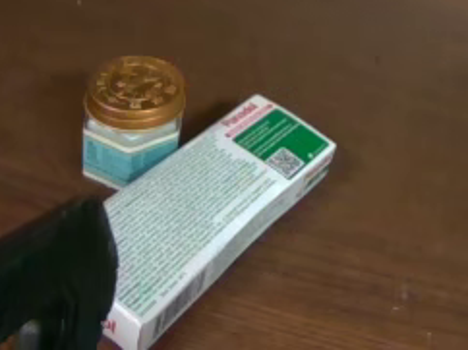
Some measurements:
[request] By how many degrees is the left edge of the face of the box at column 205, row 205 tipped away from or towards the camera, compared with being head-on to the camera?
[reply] 7° towards
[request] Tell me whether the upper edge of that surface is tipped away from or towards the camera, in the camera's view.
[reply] Away
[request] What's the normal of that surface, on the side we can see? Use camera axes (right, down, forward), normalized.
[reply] [0.12, -0.66, -0.74]
